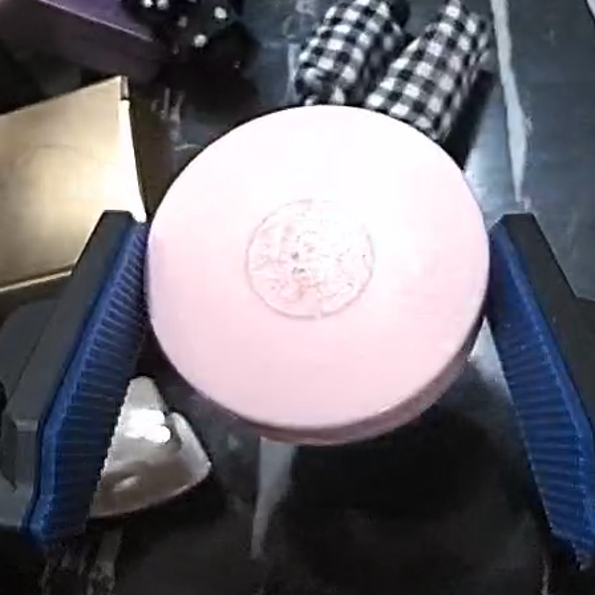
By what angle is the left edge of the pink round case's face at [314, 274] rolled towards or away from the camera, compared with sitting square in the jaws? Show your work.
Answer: Normal (right, down, forward): (-0.19, -0.27, -0.94)
Line between the fingertips: (1.00, 0.01, -0.02)
Result: 10° away
